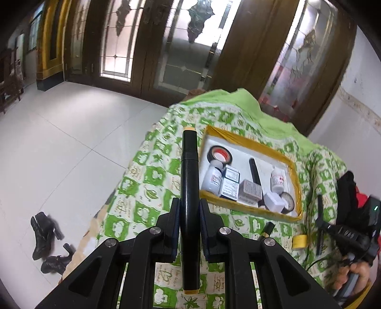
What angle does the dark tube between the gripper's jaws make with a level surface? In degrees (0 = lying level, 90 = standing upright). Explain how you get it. Ends: upper 190,128; lower 189,293
Axis, lower to upper (right, down, forward): x=0.00, y=-0.86, z=0.50
Up: x=0.27, y=-0.68, z=-0.69
Result: 14 degrees
